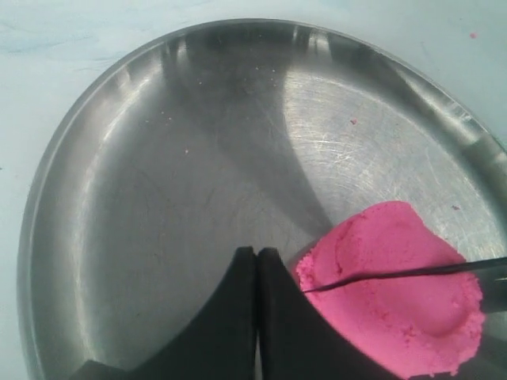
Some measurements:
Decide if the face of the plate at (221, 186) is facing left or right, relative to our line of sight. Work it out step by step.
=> Normal (right, down, forward): (0.30, -0.43, -0.85)
Result: right
